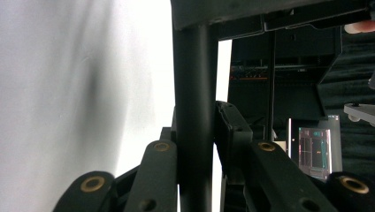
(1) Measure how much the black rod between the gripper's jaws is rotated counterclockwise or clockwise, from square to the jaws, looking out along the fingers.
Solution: counterclockwise by 1 degree
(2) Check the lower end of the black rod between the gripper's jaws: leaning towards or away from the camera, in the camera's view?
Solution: away from the camera
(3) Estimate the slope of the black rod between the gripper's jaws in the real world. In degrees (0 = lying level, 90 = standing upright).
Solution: 4 degrees
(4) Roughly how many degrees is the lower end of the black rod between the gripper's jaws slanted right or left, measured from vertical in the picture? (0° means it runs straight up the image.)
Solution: 0 degrees
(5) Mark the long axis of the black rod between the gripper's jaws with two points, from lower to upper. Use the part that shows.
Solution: 196,211 and 194,26
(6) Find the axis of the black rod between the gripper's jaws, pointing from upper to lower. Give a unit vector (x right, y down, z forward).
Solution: (0.02, 0.97, 0.25)
